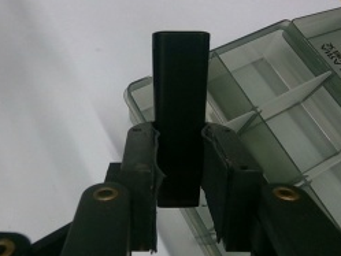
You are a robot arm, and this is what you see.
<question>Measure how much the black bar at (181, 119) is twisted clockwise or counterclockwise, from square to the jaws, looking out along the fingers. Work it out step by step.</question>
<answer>Ends: lower (183, 206); upper (178, 31)
Axis, upper to lower (right, down, forward): [0.03, 0.94, 0.33]
Fingers: [-0.06, -0.30, 0.95]
Result: 3 degrees CCW</answer>
